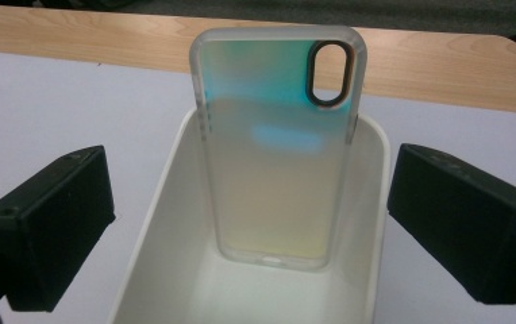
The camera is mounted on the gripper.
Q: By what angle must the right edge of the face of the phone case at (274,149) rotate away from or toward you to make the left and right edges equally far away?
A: turn it 5 deg away from me
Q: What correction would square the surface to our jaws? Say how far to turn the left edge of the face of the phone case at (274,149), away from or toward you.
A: turn it 12 deg toward me
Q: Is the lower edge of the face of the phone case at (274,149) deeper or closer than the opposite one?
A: deeper
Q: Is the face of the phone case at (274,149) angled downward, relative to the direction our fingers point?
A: yes
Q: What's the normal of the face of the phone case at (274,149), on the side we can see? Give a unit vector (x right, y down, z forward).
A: [-0.12, 0.59, -0.80]
